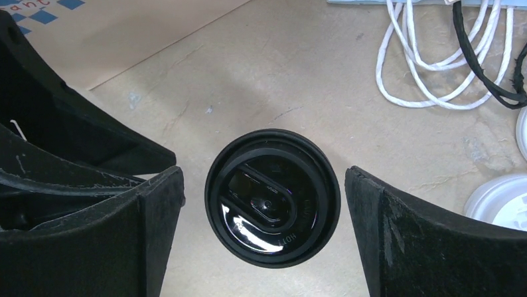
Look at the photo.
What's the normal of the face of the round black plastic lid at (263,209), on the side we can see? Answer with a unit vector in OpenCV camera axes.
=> [-0.13, 0.06, -0.99]
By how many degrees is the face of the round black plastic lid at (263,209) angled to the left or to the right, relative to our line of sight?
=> 7 degrees left.
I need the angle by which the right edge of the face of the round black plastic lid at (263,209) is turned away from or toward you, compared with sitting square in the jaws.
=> 7 degrees toward.
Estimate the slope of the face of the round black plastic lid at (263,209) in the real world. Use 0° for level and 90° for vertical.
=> 5 degrees.
